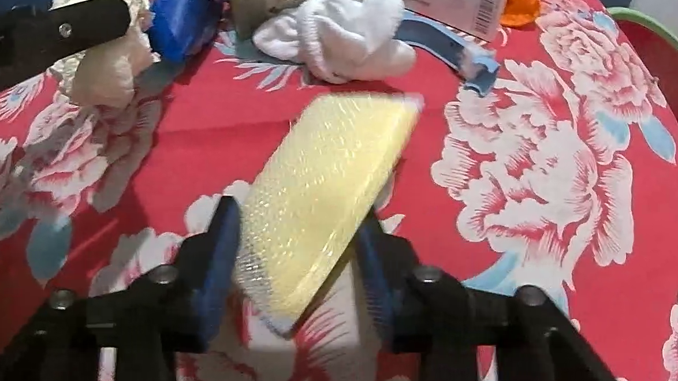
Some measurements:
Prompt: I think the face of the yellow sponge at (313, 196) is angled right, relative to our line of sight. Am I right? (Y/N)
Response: N

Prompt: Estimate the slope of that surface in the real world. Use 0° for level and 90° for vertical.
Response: 22 degrees

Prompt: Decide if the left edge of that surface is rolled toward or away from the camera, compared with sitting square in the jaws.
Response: Away

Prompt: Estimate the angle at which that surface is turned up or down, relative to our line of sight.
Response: 29 degrees up

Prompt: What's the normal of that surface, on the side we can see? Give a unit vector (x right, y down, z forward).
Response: x=-0.37, y=-0.45, z=-0.81

